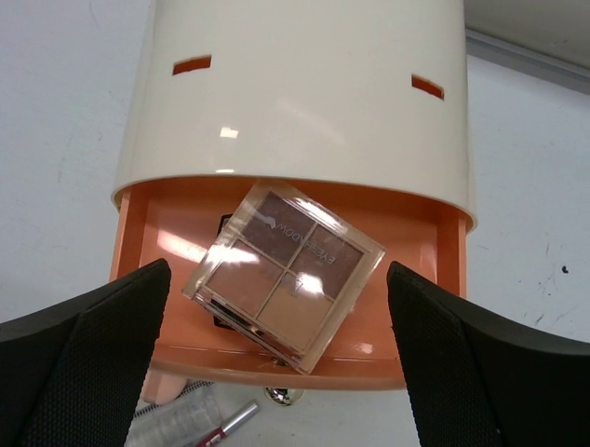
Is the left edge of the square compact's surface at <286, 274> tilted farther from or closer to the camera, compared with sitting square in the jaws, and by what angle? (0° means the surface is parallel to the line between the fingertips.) closer to the camera by 2 degrees
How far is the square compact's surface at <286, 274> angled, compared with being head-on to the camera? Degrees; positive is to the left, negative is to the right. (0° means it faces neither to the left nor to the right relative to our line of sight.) -1
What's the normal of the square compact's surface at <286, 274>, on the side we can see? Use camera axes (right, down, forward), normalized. (0.04, -0.16, -0.99)
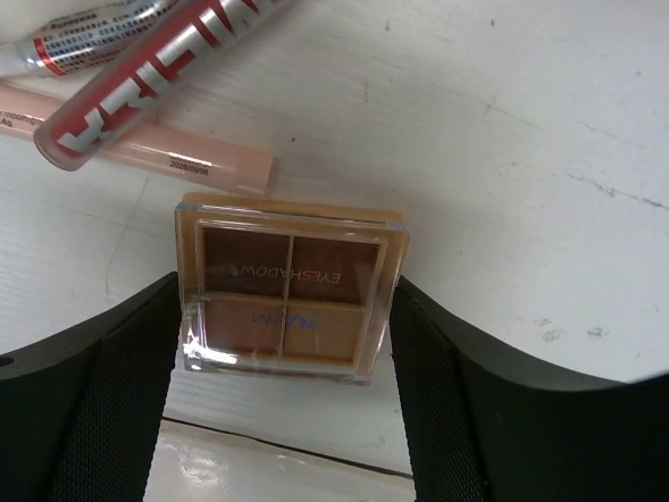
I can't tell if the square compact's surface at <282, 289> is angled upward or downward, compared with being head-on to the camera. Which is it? downward
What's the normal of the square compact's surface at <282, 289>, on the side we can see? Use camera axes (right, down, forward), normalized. (0.03, 0.57, -0.82)
